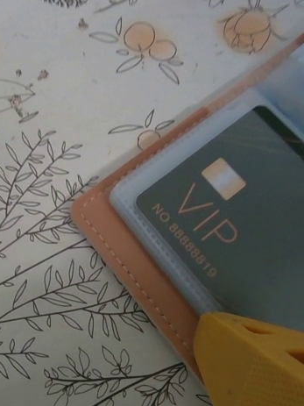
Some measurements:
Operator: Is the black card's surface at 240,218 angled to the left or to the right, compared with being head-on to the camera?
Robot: Right
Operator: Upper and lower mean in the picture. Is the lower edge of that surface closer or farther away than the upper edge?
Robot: Closer
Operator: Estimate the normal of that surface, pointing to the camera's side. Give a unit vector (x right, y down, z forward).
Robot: x=0.26, y=-0.24, z=-0.94
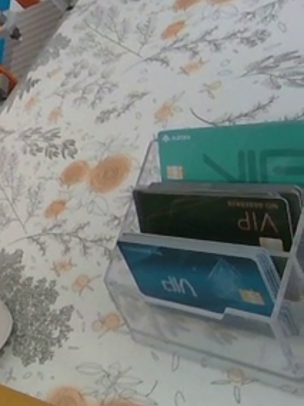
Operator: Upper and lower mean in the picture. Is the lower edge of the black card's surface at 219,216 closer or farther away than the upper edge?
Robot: Farther away
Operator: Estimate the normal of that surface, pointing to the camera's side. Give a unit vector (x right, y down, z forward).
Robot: x=-0.63, y=0.24, z=-0.74
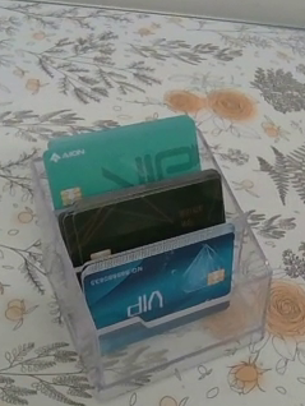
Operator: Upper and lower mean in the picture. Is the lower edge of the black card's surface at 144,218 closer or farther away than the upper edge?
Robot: Farther away
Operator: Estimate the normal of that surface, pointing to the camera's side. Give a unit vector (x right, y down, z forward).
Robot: x=0.41, y=0.13, z=-0.90
